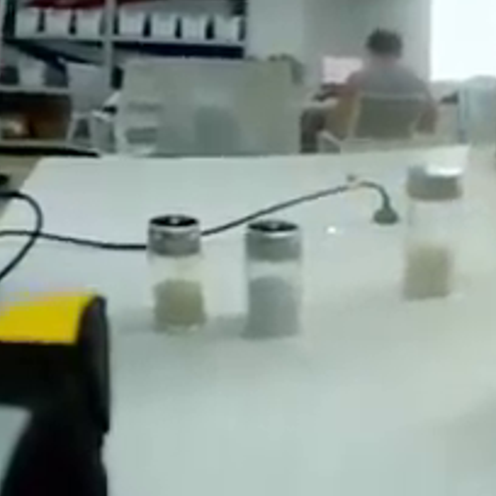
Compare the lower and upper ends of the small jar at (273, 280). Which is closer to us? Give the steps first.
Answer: Ends: upper (273, 220); lower (275, 339)
Axis, lower to upper (right, down, forward): x=0.00, y=-0.95, z=-0.31
Result: upper
